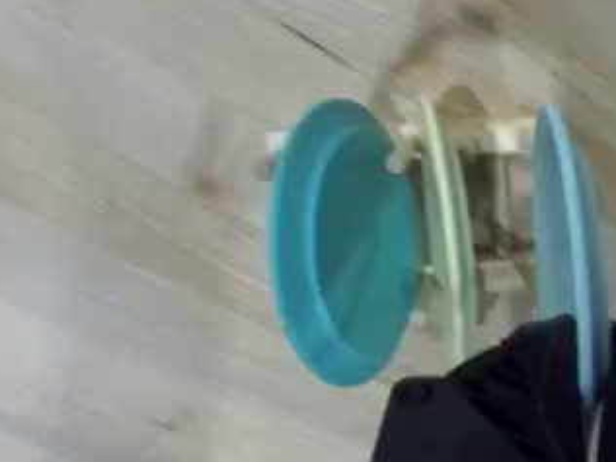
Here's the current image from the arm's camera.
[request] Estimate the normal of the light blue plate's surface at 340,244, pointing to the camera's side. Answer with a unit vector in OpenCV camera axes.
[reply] (0.81, -0.06, -0.58)
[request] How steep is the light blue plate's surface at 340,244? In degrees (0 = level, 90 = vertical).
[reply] 69°
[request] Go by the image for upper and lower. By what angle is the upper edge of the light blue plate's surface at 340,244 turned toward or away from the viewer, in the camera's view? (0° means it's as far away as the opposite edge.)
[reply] away from the viewer by 6°
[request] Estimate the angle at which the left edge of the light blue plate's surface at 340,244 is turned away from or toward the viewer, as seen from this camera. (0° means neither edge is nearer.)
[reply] toward the viewer by 57°
